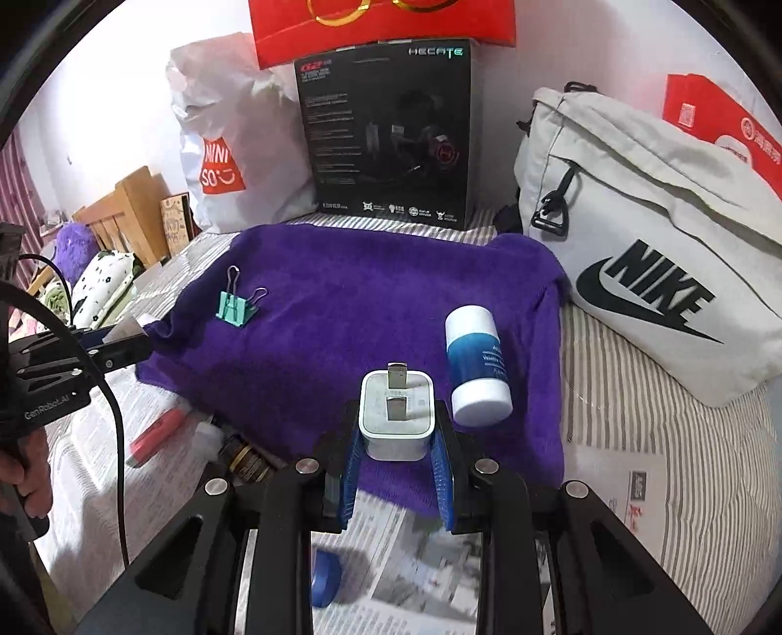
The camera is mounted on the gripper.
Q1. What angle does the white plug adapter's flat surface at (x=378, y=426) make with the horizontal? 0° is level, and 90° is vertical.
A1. 10°

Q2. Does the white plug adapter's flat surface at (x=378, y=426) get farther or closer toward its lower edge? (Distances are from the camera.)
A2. Closer

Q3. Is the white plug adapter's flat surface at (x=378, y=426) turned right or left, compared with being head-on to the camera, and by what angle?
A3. Right by 2°

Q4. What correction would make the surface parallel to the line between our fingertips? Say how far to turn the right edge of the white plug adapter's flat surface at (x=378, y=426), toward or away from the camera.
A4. Turn it toward the camera by 5°

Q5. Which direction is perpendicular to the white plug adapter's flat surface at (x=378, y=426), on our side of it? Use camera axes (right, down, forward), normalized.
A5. (0.07, -0.60, -0.79)

